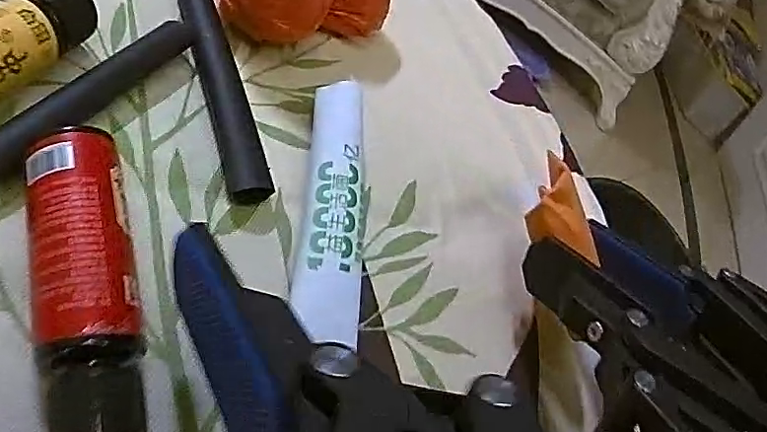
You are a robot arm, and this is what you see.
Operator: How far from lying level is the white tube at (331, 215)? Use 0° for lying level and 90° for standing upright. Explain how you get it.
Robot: Ends: upper (337, 81); lower (315, 347)
Axis, lower to upper (right, down, forward): x=0.02, y=-0.91, z=0.42
Up: x=0.55, y=-0.50, z=-0.67
Result: 10°
